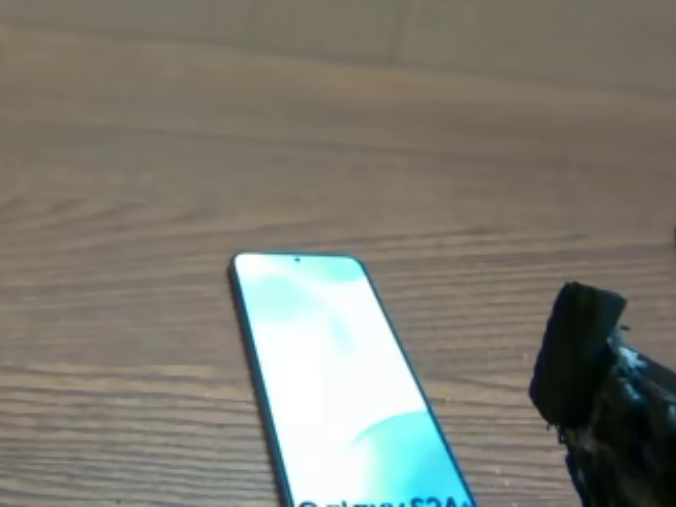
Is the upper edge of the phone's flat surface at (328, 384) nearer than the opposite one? No
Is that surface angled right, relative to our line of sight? Yes
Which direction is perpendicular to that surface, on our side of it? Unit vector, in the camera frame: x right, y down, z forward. (0.25, -0.76, -0.60)
